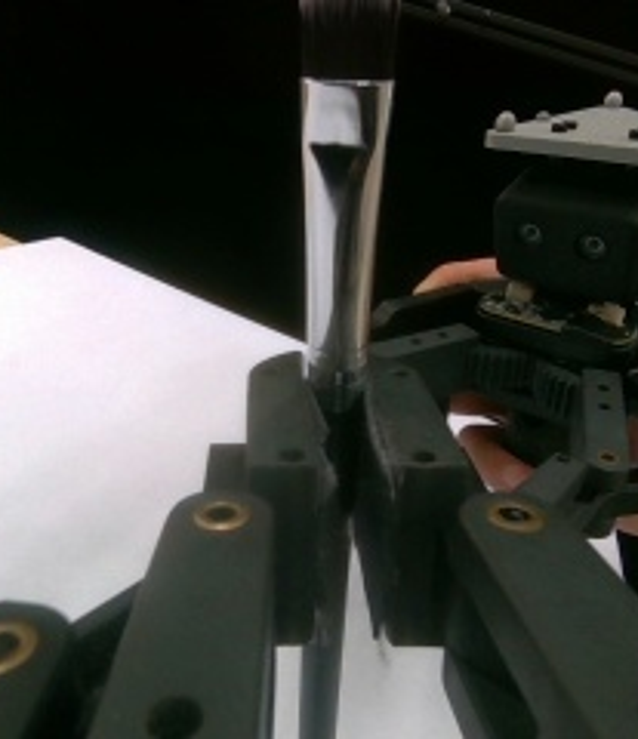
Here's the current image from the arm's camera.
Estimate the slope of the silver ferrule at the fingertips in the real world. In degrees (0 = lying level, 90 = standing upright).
68°.
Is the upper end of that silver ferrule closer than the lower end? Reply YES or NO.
YES
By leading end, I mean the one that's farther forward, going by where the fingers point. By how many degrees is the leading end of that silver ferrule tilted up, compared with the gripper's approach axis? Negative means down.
-74
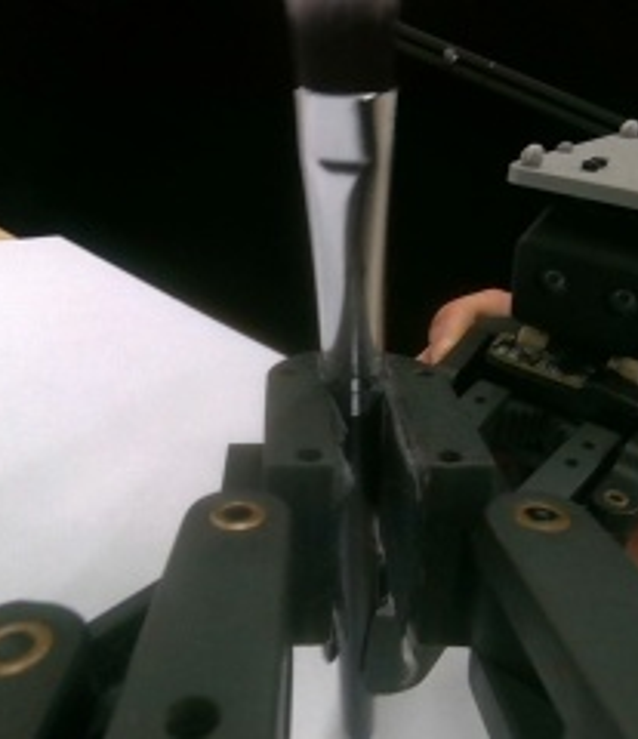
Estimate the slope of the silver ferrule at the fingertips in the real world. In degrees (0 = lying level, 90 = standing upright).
56°.
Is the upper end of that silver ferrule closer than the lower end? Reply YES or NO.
YES
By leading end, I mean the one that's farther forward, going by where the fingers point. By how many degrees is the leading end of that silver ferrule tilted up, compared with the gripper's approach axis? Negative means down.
-65
